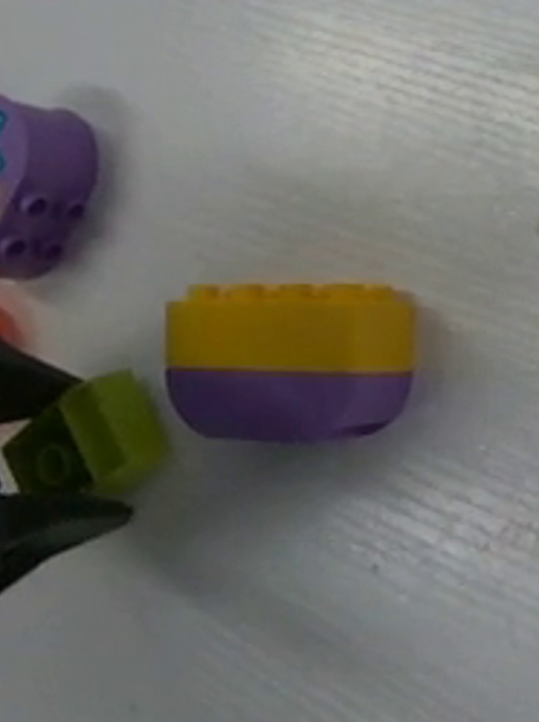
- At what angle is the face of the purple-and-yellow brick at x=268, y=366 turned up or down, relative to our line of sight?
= 0°
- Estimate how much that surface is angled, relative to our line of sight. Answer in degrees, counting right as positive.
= -35
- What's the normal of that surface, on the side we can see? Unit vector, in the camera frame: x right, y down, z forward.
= [-0.57, -0.01, -0.82]
